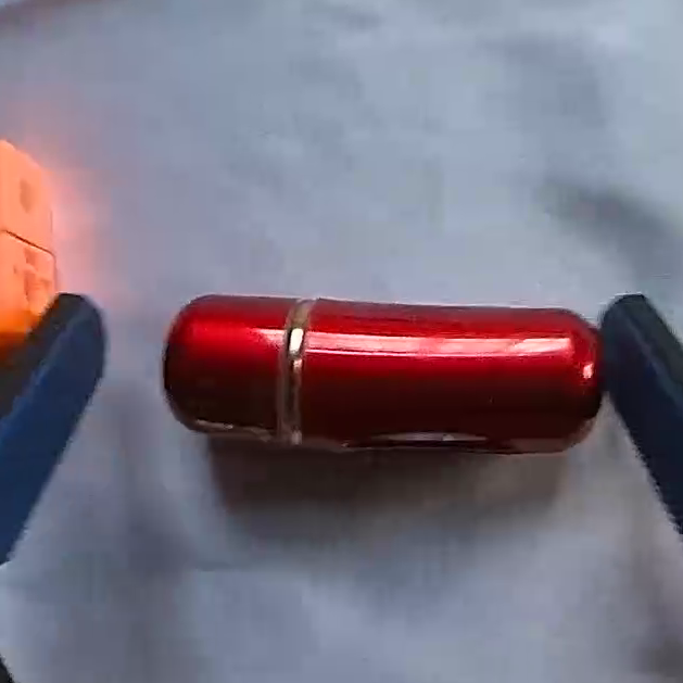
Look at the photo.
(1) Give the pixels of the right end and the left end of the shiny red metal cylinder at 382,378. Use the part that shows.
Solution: 601,376 and 164,360
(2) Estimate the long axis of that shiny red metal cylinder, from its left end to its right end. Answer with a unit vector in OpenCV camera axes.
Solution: x=0.99, y=0.05, z=-0.11
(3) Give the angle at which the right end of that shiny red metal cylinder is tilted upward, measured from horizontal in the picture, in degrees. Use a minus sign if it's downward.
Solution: -2
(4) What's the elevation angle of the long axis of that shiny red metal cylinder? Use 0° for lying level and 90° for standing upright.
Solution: 1 deg
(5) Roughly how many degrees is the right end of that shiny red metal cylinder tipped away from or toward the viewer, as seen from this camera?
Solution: 3 deg toward the viewer
